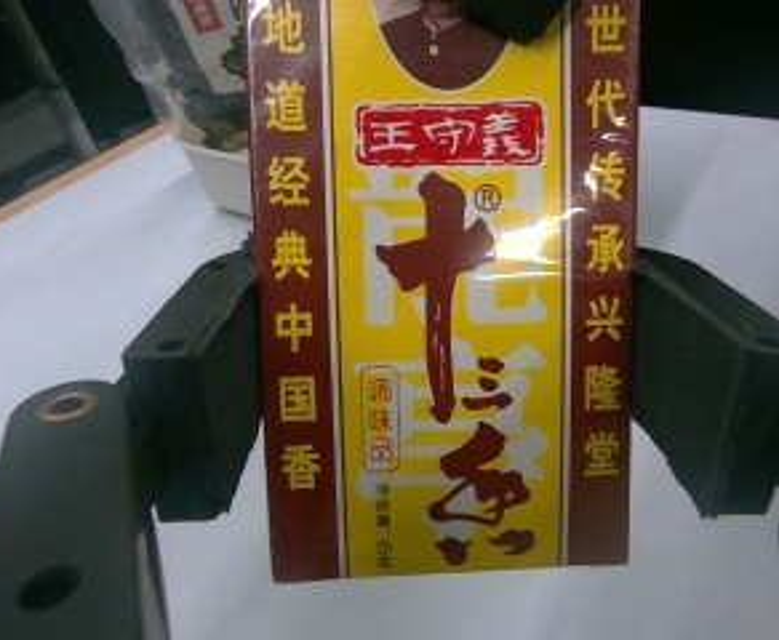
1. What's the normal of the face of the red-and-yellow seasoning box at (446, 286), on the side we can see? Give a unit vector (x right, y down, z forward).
x=0.03, y=0.05, z=-1.00
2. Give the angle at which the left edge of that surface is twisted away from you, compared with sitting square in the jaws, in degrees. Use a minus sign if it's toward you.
-4
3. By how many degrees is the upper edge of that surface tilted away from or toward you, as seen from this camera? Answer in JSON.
{"direction": "none", "degrees": 0}
